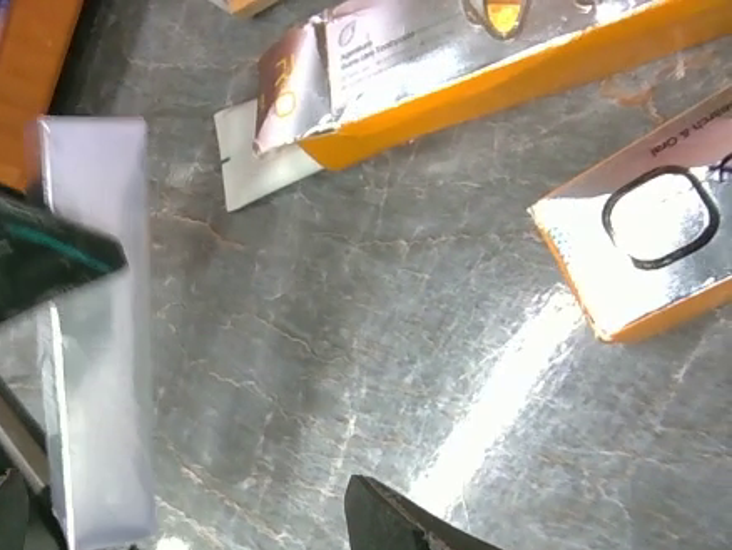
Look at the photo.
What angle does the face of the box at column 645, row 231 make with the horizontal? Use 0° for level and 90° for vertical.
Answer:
2°
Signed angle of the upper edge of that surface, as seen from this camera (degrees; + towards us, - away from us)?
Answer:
-10
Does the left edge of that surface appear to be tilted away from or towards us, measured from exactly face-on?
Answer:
away
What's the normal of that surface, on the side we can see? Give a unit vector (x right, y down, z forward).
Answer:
x=-0.51, y=-0.12, z=-0.85
